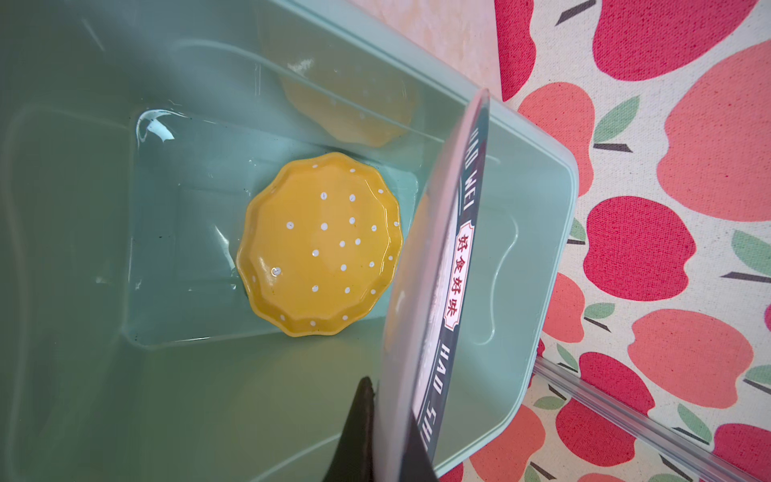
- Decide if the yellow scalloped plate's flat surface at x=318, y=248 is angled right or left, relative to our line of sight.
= right
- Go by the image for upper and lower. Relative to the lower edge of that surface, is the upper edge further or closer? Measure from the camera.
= closer
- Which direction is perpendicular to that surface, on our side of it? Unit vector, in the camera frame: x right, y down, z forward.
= (0.59, 0.23, -0.78)
